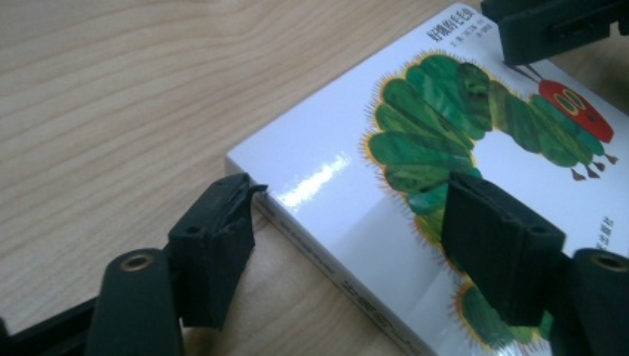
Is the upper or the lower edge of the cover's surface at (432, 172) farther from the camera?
upper
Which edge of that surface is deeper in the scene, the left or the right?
right
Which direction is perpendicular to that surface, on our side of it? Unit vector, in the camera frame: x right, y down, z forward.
[0.22, -0.48, -0.85]
